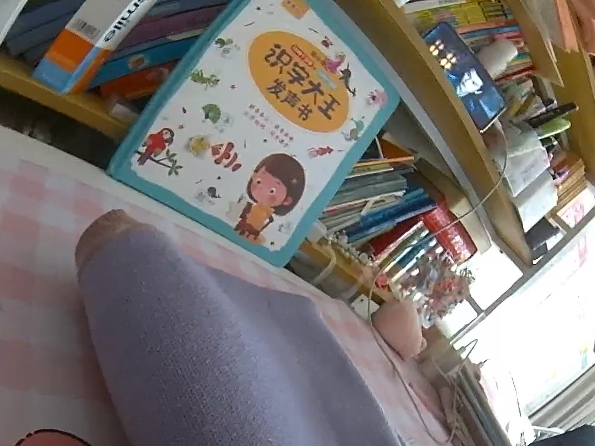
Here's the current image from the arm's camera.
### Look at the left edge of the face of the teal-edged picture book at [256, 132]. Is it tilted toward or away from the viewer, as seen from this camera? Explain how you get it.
Normal (right, down, forward): (0.55, 0.30, -0.78)
Result: Toward.

